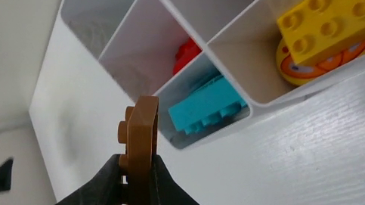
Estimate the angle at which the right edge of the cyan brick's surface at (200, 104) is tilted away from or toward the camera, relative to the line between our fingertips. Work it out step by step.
Normal (right, down, forward): [-0.47, 0.10, -0.88]
Line between the fingertips: [0.99, 0.01, 0.11]
Result: 34 degrees toward
